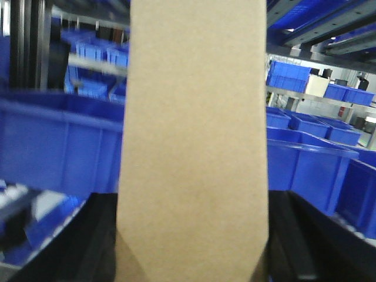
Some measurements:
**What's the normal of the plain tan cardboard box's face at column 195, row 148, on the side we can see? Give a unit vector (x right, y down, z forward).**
[-0.01, 0.00, -1.00]

